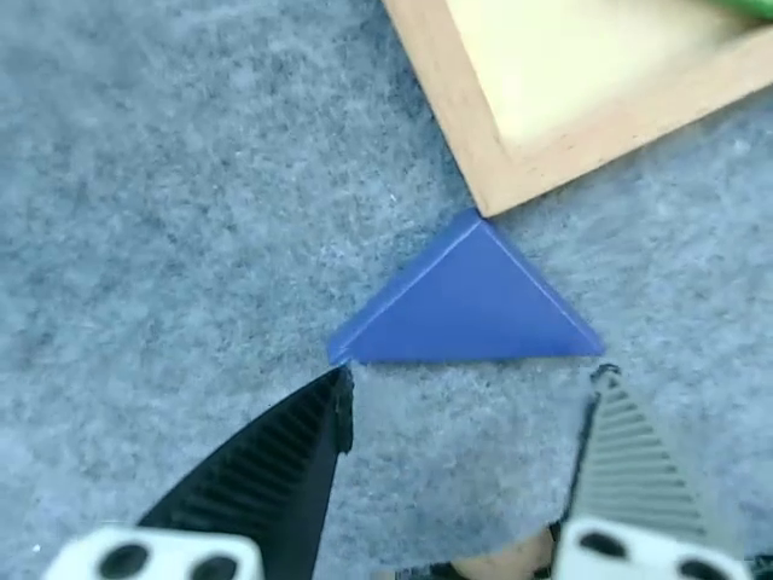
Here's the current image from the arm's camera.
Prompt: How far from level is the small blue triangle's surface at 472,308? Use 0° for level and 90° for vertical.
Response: 2 degrees.

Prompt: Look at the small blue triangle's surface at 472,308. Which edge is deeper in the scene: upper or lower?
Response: Lower.

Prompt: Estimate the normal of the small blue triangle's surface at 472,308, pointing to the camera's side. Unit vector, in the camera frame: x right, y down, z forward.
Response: (0.00, 0.47, -0.88)

